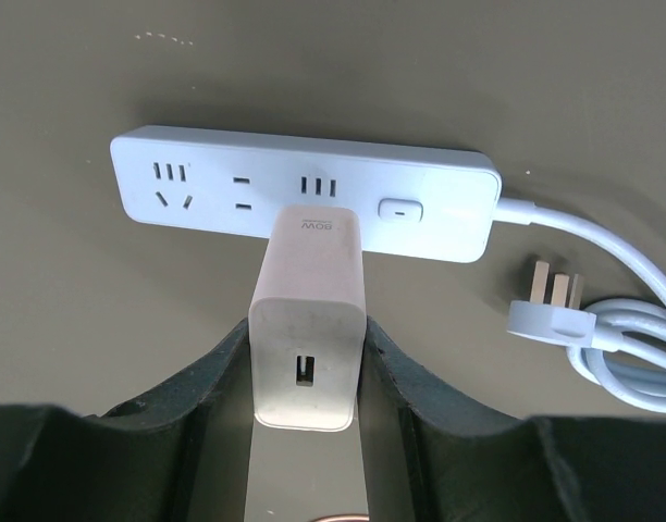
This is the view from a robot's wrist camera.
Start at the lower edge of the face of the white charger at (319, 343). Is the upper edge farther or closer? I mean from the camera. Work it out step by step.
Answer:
Normal (right, down, forward): x=-0.02, y=0.45, z=-0.89
Result: Closer
